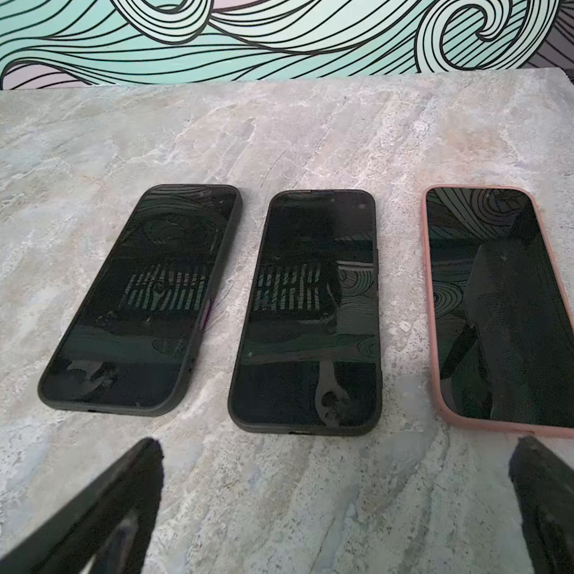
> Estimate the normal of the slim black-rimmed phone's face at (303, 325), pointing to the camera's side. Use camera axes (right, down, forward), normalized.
(-0.17, -0.57, -0.81)
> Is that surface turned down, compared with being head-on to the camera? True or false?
false
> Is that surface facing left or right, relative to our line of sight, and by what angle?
left by 9°
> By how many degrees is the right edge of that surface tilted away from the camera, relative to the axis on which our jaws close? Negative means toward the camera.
-4
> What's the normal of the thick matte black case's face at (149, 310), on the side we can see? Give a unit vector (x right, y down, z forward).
(-0.12, -0.57, -0.81)
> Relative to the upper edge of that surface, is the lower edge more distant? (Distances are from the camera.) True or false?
false
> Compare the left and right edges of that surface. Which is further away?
left
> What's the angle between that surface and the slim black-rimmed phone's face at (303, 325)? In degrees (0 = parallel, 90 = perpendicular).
3°
